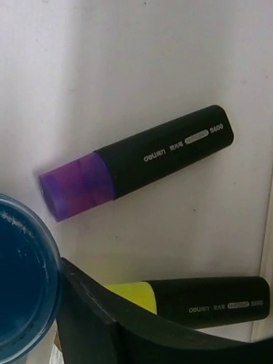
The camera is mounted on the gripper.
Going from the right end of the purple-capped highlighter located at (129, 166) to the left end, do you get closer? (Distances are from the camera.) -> yes
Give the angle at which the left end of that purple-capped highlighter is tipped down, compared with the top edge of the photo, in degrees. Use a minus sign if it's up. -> 23
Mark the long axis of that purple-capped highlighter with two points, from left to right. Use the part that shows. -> (45, 201) and (229, 123)
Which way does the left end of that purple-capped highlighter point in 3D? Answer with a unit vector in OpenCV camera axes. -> (-0.82, 0.36, -0.45)
